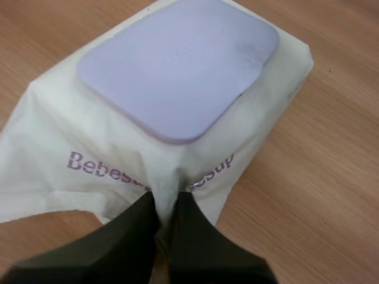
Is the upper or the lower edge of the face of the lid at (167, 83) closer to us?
Lower
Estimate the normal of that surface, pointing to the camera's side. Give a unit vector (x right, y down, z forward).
(0.13, -0.35, -0.93)
